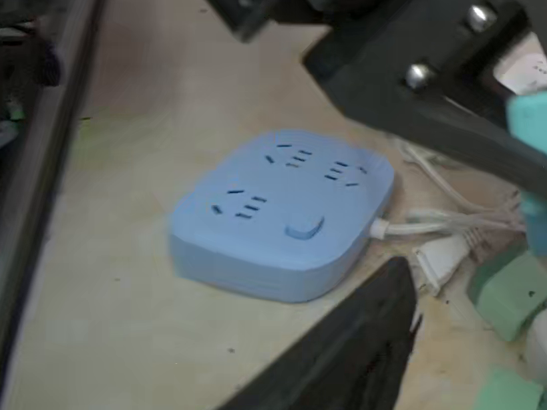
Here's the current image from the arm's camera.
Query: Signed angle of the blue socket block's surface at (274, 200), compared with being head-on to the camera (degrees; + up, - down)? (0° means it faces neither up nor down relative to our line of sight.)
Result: 42
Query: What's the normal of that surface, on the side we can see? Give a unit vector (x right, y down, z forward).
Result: (0.00, -0.67, -0.74)
